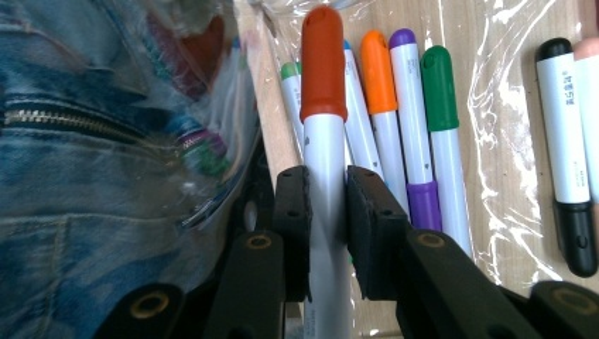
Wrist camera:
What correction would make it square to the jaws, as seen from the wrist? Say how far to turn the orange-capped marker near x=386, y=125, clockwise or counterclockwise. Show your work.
Ends: upper x=370, y=30; lower x=401, y=216
Axis, lower to upper (right, down, forward): x=-0.20, y=-0.97, z=-0.12
Fingers: x=-0.01, y=-0.31, z=0.95
Result: Turn it clockwise by 12 degrees

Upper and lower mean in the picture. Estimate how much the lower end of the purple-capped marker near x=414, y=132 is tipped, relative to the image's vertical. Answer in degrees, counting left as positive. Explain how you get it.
Ends: lower x=427, y=231; upper x=401, y=29
Result: -8

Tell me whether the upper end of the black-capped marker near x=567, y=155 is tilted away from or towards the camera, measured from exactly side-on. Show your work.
Ends: upper x=553, y=38; lower x=582, y=276
Axis, lower to upper (right, down, forward): x=-0.22, y=-0.97, z=-0.12
Result: Towards

